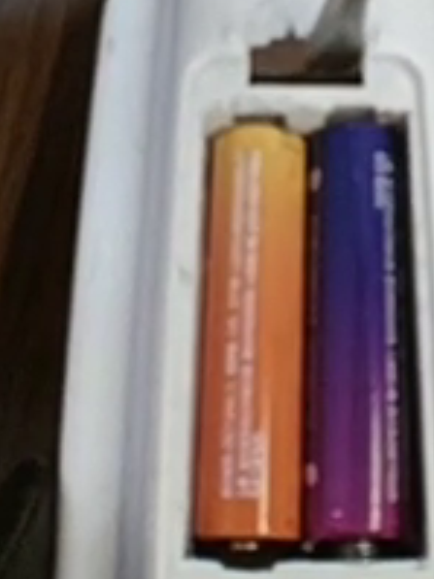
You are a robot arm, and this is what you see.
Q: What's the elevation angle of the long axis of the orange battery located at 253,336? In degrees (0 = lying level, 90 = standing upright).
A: 20°
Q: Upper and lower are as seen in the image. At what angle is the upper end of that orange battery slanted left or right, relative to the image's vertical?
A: 3° right
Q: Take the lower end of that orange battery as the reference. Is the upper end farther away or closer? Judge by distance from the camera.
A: farther away
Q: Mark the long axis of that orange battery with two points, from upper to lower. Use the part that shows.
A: 263,123 and 244,549
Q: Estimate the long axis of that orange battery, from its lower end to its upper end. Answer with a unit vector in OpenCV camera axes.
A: (0.06, -0.95, 0.32)
